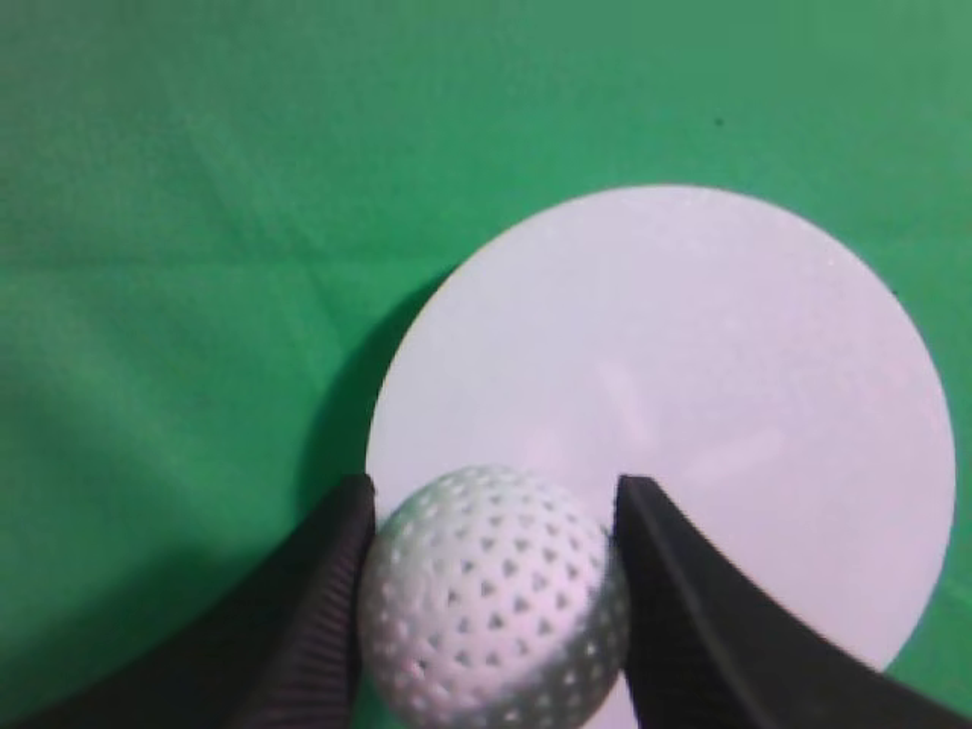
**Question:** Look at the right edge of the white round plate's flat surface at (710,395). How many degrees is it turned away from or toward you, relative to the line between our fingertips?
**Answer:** 2° toward me.

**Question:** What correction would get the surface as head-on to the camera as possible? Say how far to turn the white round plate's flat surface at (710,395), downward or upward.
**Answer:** Turn it 7° upward.

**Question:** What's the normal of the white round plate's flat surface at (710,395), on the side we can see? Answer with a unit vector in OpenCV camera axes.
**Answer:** (-0.05, 0.08, -1.00)

